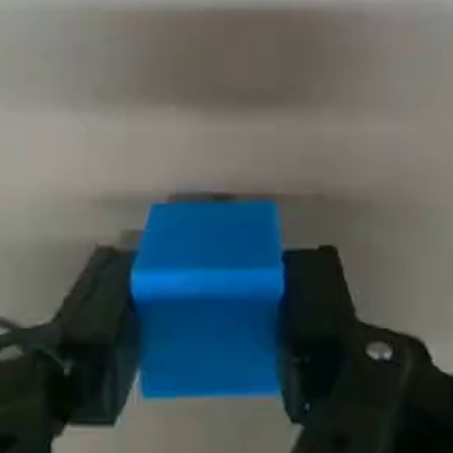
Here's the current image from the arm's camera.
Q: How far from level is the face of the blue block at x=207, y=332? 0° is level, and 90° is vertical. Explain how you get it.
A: Normal (right, down, forward): (0.00, 0.51, -0.86)
Up: (-0.04, 0.46, -0.89)
Result: 4 degrees
